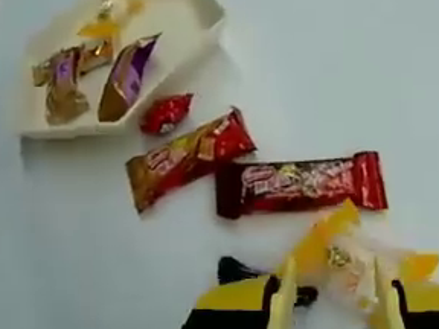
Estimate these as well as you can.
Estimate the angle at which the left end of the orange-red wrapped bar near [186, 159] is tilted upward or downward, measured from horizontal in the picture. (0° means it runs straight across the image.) down by 27°
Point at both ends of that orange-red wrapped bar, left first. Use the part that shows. [127, 190] and [248, 129]
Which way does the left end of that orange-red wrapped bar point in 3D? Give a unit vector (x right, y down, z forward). (-0.90, 0.44, 0.04)
